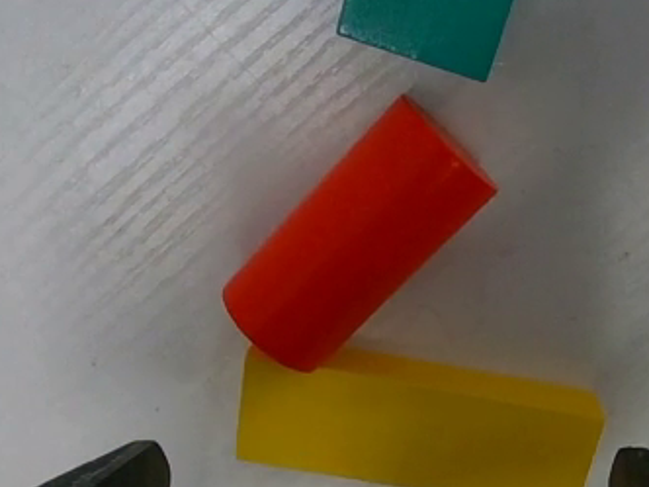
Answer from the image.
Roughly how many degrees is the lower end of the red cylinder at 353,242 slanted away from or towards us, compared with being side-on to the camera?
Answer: 15° away from us
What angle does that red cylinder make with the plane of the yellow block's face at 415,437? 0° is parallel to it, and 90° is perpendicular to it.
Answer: 1°
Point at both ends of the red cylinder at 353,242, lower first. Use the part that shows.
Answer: 259,348 and 449,134
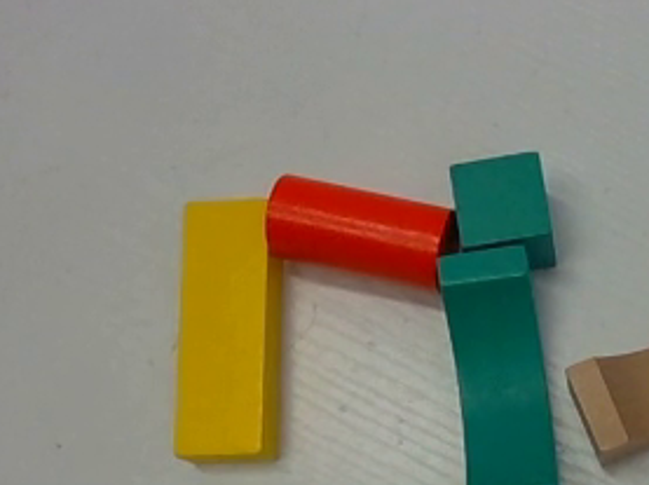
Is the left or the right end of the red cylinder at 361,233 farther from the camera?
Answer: the left end
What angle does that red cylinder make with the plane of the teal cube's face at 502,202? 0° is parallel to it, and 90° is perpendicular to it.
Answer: 1°
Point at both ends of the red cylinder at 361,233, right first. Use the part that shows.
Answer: 451,251 and 266,213
